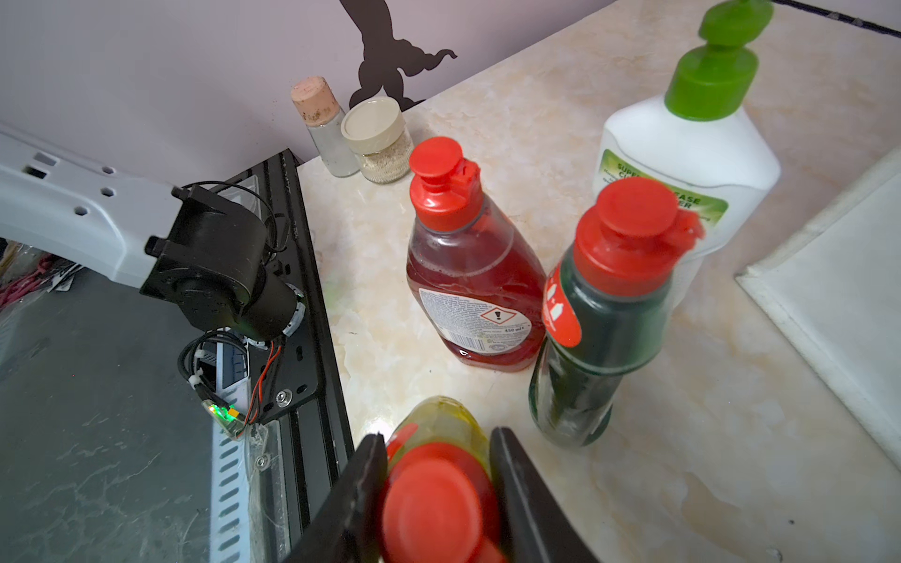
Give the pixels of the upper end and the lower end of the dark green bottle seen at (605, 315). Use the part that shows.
(661, 181) and (552, 441)
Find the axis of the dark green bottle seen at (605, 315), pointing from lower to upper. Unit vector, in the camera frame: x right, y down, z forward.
(0.00, -0.75, -0.66)
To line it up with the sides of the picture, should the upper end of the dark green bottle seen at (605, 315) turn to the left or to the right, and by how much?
Turn it left by 23 deg
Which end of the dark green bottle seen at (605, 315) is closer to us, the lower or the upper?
Upper
